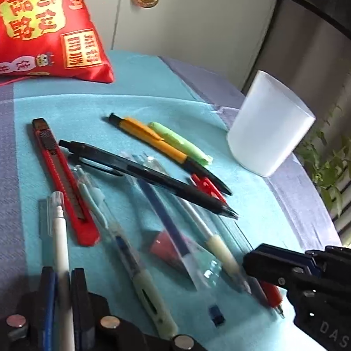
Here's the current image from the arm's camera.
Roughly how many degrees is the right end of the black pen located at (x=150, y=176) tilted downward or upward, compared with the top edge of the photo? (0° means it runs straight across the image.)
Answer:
23 degrees down
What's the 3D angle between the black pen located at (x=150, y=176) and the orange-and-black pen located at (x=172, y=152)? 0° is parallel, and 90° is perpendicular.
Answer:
12 degrees
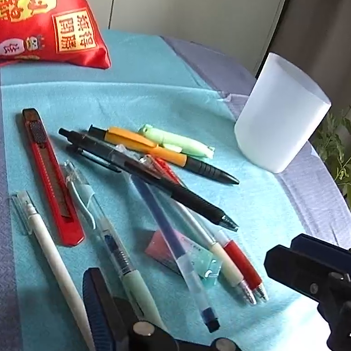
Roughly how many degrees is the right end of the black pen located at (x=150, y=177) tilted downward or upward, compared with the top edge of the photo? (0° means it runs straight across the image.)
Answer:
29 degrees down
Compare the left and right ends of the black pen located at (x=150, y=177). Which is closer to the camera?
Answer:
right
